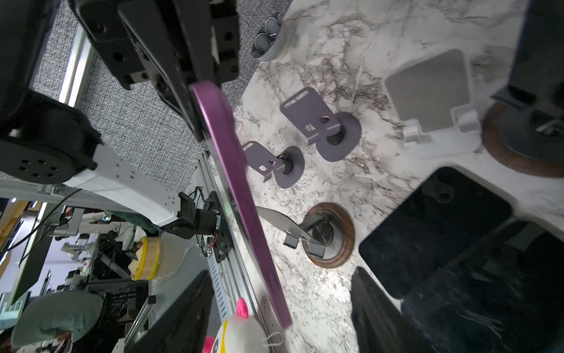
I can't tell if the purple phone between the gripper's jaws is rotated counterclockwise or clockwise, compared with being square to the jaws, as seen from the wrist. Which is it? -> CCW
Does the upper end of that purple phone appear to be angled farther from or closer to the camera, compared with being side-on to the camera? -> Closer
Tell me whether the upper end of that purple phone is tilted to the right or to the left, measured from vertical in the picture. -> Left
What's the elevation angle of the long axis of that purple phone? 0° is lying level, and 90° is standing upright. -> 41 degrees
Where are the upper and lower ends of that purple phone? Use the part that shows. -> (206,80) and (285,328)
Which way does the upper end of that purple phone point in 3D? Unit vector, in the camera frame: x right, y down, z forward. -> x=-0.21, y=-0.88, z=-0.43
